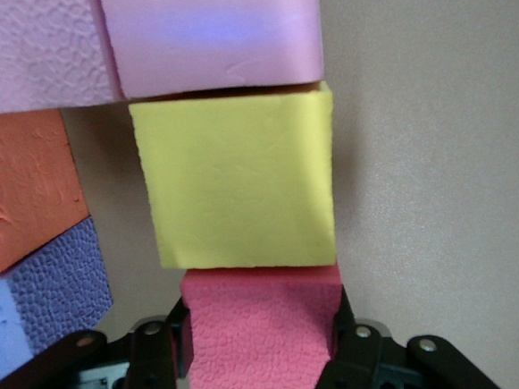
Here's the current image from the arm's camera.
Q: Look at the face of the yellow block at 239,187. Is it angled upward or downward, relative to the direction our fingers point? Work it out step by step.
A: Normal (right, down, forward): x=-0.14, y=0.36, z=-0.92
Fingers: x=0.09, y=-0.13, z=0.99
Result: downward
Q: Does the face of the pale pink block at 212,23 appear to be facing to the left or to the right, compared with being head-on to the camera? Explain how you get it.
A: Normal (right, down, forward): x=-0.20, y=0.35, z=-0.92
Result: to the left
